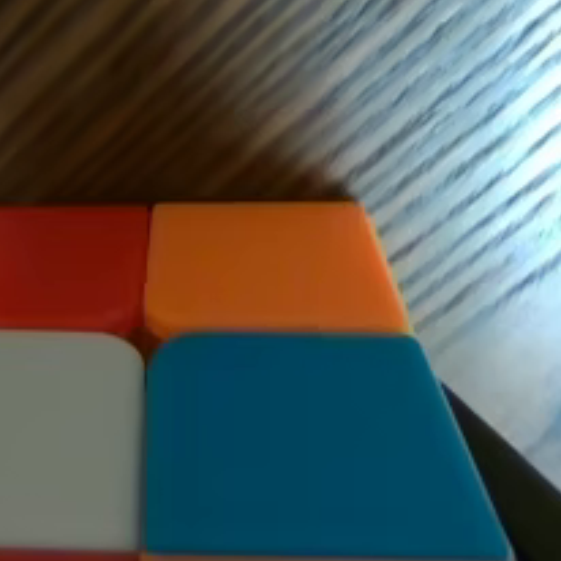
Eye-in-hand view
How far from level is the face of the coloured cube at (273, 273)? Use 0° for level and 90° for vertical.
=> 89 deg
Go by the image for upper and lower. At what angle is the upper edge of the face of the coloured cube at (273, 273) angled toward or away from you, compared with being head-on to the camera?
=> 56 deg away
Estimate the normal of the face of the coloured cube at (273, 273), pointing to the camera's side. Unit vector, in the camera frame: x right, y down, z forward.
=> [0.07, -0.82, -0.56]
